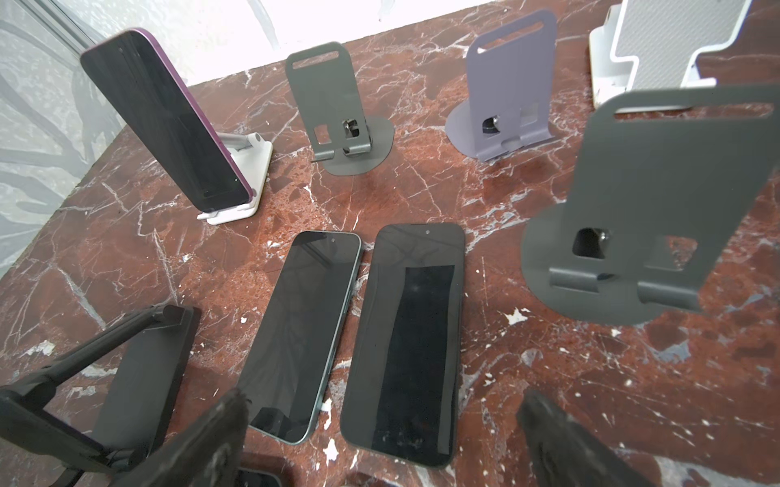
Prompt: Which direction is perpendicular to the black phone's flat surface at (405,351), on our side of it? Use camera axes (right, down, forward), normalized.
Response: x=-0.29, y=-0.48, z=-0.83

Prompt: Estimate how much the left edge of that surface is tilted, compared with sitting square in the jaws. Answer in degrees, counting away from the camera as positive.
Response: 19

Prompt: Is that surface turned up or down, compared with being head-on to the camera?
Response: Up

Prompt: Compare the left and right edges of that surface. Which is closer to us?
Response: Right

